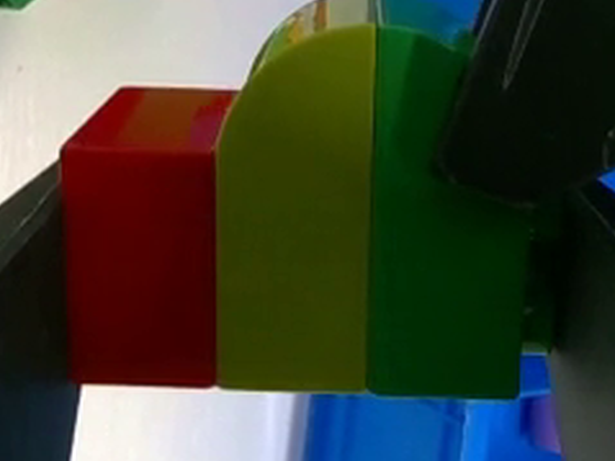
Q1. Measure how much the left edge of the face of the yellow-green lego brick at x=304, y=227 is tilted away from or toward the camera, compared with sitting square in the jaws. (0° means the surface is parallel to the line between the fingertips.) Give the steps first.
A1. Normal (right, down, forward): [-0.10, 0.37, -0.92]
Line between the fingertips: [1.00, 0.00, -0.02]
Result: 5° away from the camera

